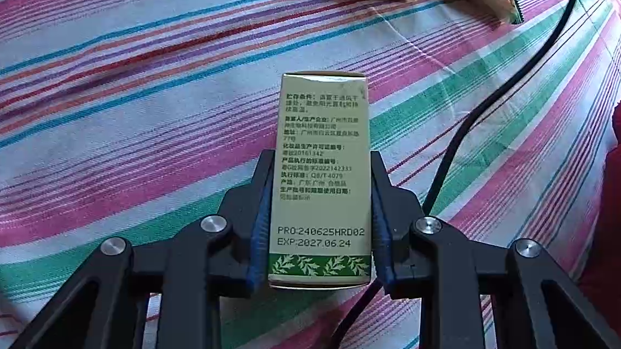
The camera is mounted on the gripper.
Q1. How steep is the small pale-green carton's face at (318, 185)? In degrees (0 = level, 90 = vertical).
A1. 20°

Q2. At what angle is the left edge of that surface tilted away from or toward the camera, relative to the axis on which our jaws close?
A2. 1° toward

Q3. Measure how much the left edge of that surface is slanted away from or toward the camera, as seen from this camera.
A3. 2° toward

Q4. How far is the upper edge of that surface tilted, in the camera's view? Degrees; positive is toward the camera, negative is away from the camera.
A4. -12

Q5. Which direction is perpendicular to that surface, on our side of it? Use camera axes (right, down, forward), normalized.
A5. [0.01, -0.24, -0.97]

